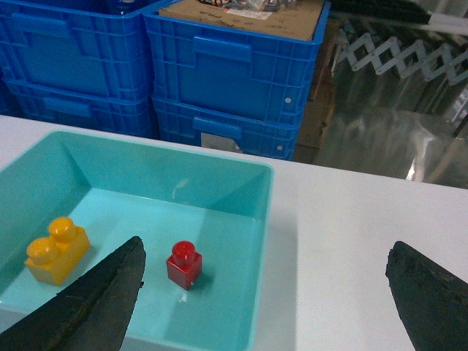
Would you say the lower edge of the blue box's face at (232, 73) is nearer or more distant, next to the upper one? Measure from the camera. more distant
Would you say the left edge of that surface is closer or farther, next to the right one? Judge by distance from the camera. farther
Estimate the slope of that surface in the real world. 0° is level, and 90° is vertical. 88 degrees
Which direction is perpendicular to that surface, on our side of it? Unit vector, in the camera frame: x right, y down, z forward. x=-0.26, y=0.62, z=-0.74
